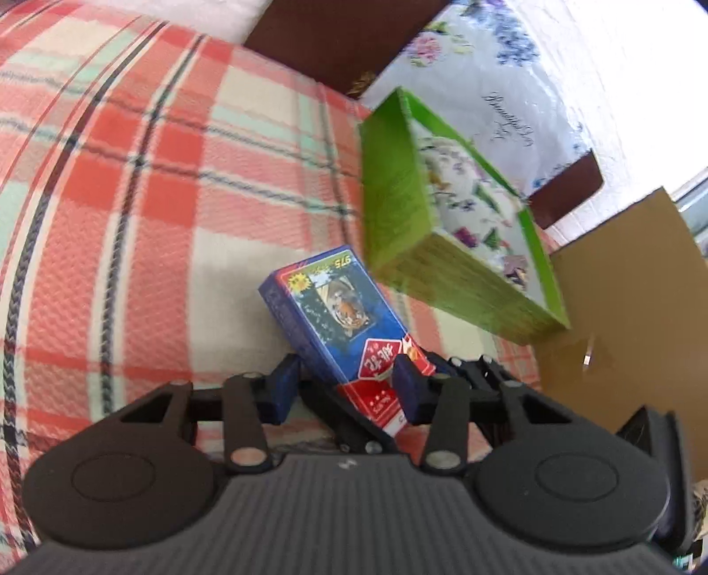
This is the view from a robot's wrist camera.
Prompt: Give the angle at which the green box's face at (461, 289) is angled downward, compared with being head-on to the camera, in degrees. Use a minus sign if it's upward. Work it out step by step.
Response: Normal (right, down, forward): (0.03, 0.84, -0.54)
Result: 60

